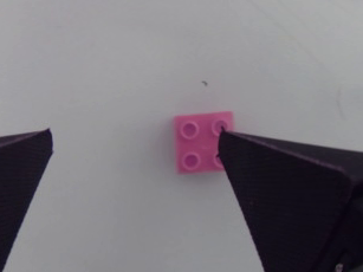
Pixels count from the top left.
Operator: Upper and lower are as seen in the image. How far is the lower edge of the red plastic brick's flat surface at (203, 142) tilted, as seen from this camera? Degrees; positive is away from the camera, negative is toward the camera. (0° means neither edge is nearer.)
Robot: 7
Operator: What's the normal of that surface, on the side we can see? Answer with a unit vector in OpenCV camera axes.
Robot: x=-0.03, y=0.10, z=-1.00
